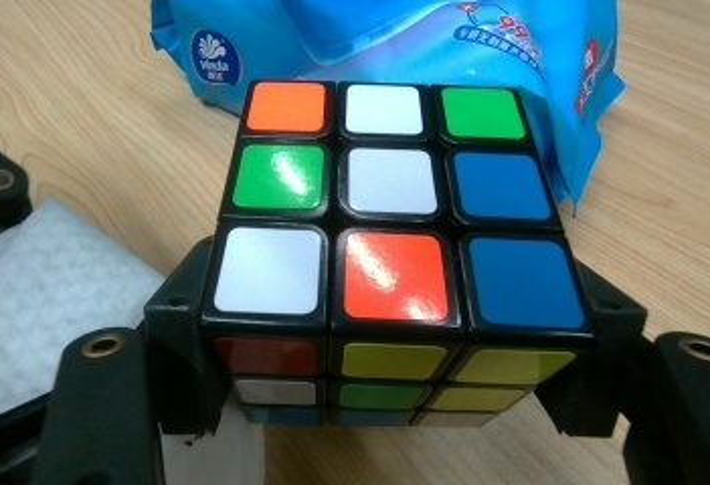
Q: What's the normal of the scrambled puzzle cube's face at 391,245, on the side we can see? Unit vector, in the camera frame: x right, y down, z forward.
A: [0.06, -0.56, -0.82]
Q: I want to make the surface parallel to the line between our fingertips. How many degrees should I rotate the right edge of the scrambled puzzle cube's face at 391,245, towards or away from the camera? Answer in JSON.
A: {"turn": "none", "degrees": 0}
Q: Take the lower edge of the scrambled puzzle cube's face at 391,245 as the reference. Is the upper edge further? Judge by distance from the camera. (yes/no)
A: yes
